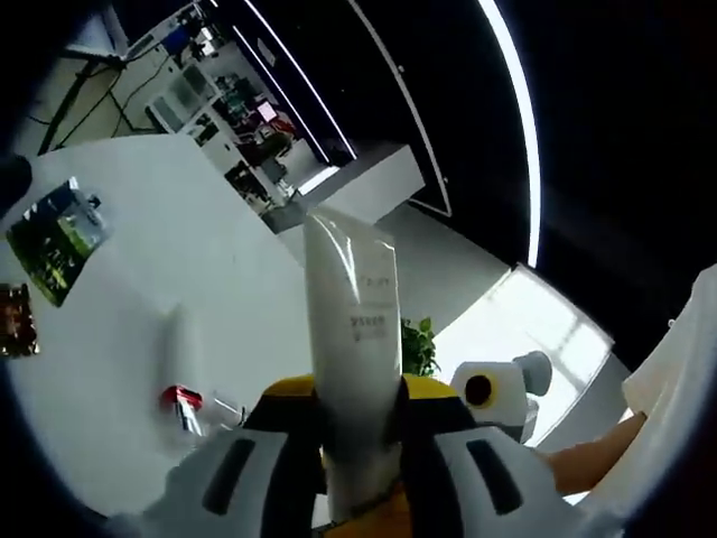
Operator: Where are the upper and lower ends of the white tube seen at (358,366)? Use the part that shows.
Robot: (353,207) and (365,520)
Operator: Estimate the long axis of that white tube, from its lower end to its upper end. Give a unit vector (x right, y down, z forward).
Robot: [-0.03, -0.99, 0.14]
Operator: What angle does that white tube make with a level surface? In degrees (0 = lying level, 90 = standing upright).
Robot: 35 deg
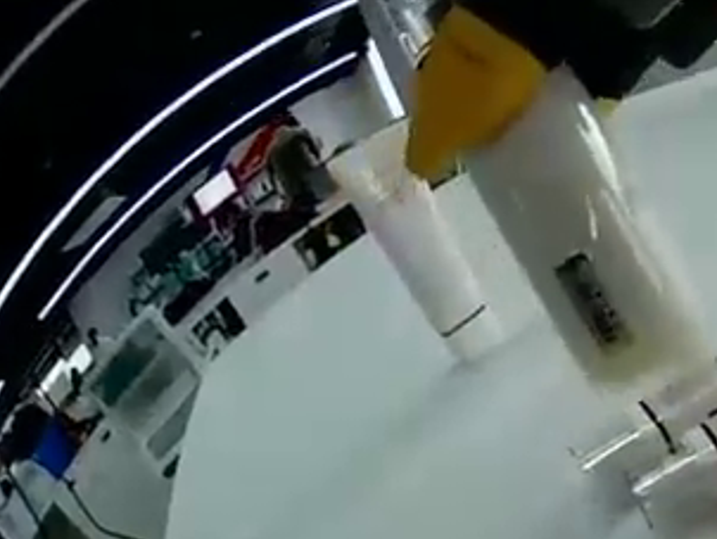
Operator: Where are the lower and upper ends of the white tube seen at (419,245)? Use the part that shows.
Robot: (483,348) and (359,141)
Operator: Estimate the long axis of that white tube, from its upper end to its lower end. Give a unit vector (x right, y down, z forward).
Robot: [0.57, 0.80, 0.18]
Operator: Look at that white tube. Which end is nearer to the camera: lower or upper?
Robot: the upper end
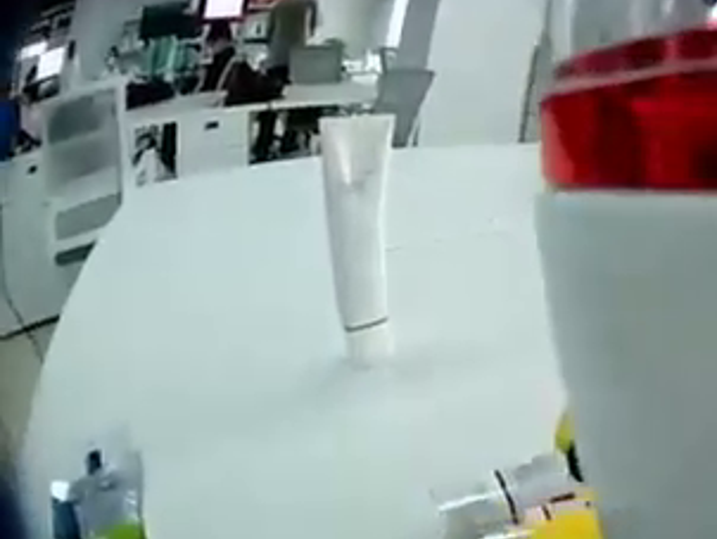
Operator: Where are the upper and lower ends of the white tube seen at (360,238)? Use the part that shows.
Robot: (367,112) and (368,364)
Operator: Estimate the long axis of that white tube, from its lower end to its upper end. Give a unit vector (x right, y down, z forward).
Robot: [-0.04, -0.94, -0.35]
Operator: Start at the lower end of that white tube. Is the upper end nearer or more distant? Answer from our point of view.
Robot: nearer
